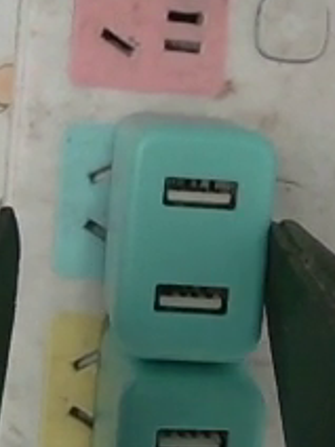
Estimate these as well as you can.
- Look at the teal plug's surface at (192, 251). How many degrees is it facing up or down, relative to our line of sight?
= Down by 11°
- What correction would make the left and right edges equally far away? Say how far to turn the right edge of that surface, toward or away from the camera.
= Turn it toward the camera by 9°
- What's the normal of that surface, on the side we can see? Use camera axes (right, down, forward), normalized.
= (0.13, 0.15, -0.98)
